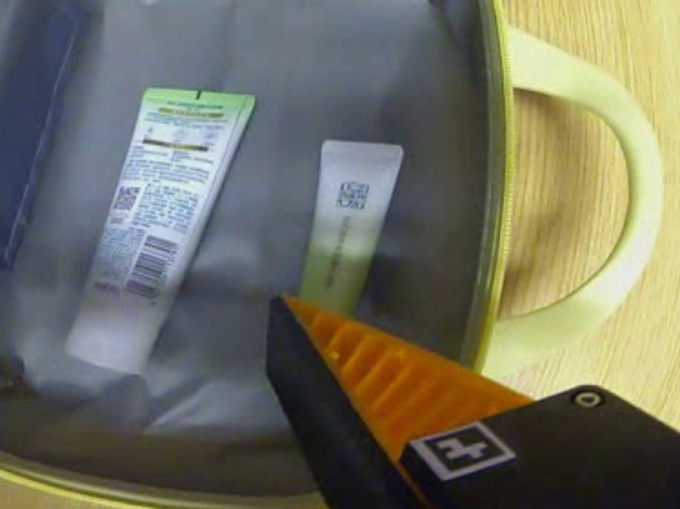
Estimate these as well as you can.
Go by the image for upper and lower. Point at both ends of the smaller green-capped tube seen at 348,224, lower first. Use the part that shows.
323,308 and 368,140
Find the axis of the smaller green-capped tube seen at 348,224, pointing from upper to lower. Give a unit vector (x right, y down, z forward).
x=-0.22, y=0.97, z=-0.11
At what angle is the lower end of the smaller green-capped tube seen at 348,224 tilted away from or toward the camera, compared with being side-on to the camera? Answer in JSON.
{"direction": "toward", "degrees": 10}
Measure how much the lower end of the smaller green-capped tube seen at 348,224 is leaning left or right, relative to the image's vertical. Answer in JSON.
{"direction": "left", "degrees": 15}
